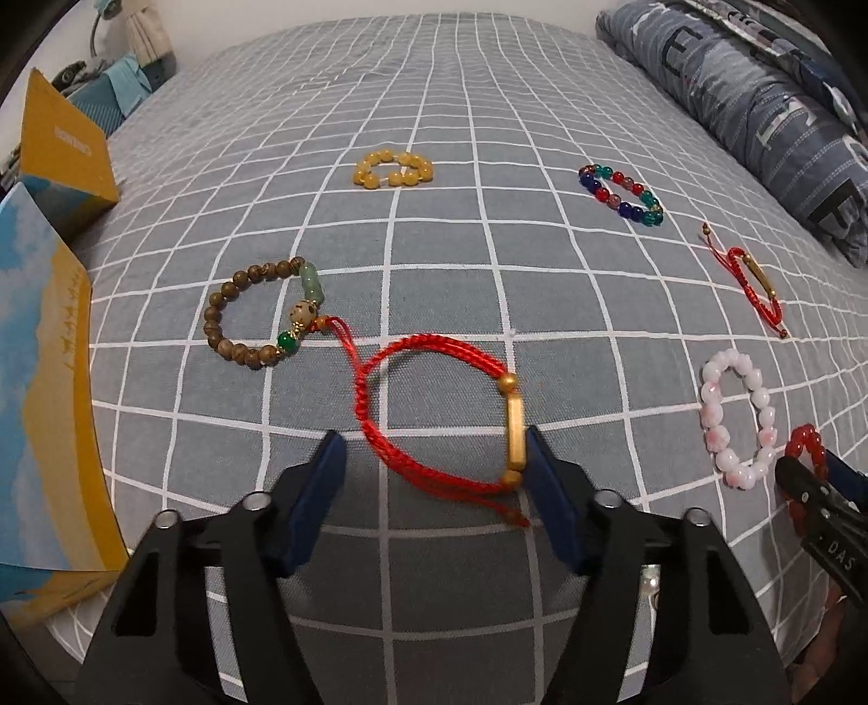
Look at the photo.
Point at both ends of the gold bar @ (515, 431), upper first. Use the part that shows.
(514, 391) and (516, 471)
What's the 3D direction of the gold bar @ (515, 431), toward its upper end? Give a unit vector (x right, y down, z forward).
x=0.05, y=-0.89, z=0.46
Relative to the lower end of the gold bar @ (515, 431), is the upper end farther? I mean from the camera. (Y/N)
Y
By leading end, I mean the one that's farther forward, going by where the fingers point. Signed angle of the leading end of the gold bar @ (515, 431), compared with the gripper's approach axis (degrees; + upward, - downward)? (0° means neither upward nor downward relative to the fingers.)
48
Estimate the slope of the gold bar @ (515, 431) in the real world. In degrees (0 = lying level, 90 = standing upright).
2°.
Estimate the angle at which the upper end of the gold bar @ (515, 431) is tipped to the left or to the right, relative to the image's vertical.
1° to the left.
